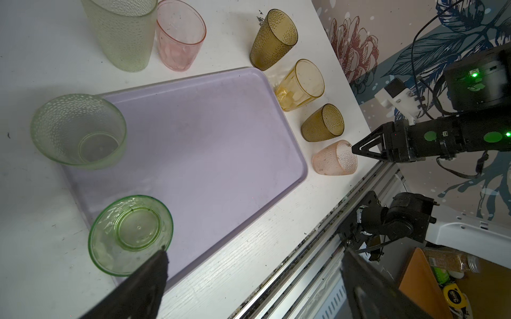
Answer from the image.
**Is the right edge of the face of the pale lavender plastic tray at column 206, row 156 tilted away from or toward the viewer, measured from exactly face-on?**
Away

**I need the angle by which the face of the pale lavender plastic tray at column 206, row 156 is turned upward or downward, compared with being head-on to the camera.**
Up by 14°

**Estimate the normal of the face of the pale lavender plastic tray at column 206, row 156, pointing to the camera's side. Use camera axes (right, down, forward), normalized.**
x=0.48, y=-0.22, z=-0.85

